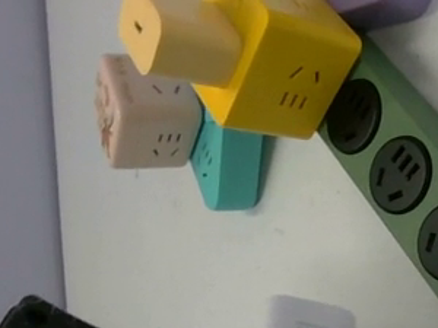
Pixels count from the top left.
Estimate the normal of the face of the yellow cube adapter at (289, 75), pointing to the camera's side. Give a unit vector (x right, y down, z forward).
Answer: (0.37, 0.62, -0.70)
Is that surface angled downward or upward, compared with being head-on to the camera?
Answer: downward
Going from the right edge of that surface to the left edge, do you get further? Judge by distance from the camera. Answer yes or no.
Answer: no
